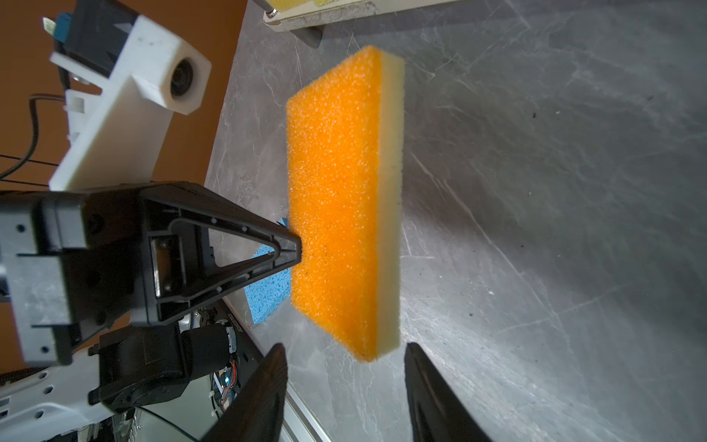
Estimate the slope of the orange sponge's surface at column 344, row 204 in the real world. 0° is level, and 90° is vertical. 14 degrees
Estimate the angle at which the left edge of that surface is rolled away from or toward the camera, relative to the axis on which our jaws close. 51 degrees away
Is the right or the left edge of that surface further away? left
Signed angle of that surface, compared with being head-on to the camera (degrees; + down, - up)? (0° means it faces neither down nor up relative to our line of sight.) 3
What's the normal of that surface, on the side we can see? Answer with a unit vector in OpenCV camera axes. (-0.74, 0.07, -0.66)
